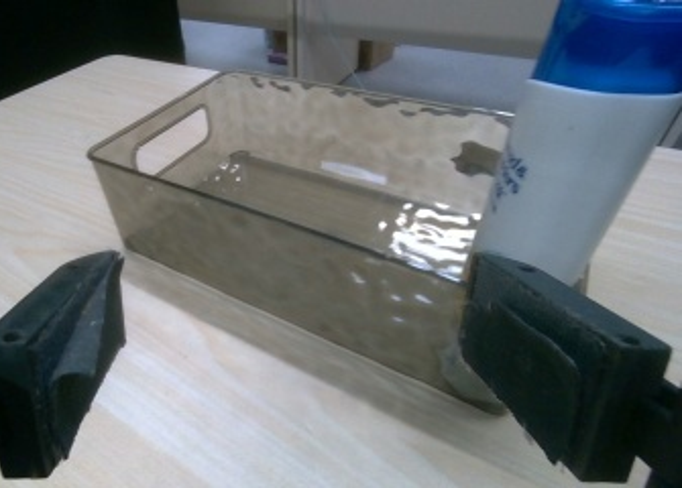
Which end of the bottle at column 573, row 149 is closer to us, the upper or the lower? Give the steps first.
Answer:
Ends: lower column 524, row 269; upper column 637, row 1
Axis, upper to lower (right, down, forward): [-0.07, 0.80, 0.60]
Result: Upper
